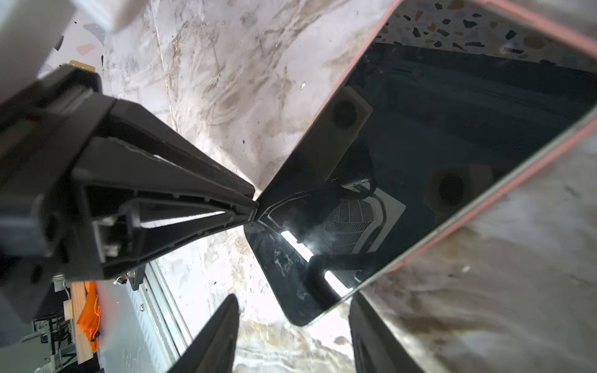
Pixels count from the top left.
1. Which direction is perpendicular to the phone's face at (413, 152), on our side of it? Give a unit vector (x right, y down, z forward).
(-0.56, -0.04, -0.83)
